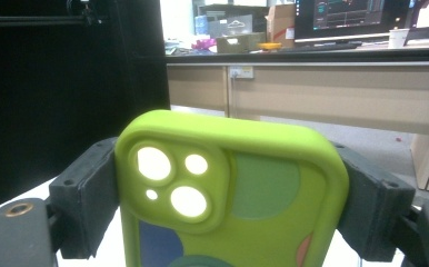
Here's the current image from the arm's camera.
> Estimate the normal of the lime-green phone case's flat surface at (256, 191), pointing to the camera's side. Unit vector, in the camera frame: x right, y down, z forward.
(-0.09, 0.29, -0.95)
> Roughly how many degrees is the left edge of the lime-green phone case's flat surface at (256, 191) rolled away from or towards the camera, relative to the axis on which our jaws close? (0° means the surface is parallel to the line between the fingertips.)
10 degrees away.
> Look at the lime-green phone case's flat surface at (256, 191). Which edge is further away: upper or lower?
Lower.
